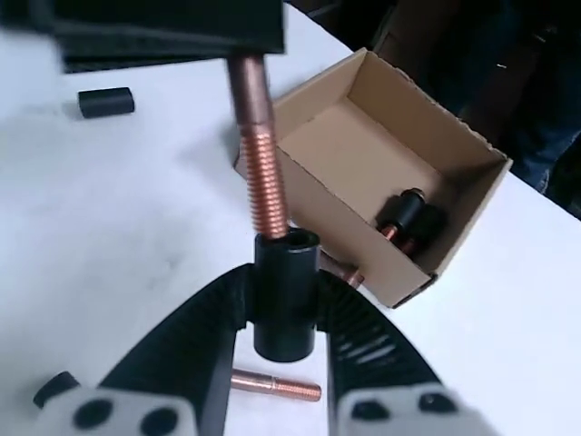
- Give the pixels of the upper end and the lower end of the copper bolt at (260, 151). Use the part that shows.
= (244, 55) and (274, 238)
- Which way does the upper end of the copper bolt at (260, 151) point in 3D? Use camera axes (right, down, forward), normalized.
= [-0.14, -0.95, -0.28]
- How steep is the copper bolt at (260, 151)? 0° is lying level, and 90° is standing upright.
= 43°.
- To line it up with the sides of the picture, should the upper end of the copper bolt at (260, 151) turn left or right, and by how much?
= Turn it right by 9°.
